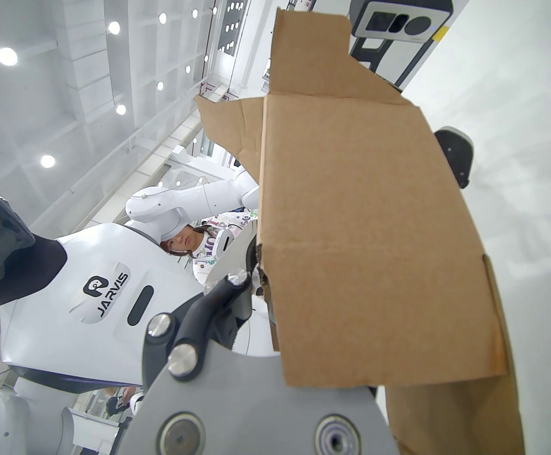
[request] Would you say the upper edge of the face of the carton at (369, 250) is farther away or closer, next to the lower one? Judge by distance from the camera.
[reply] Farther away
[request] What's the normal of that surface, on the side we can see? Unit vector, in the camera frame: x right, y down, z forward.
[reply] [0.02, -0.43, -0.90]
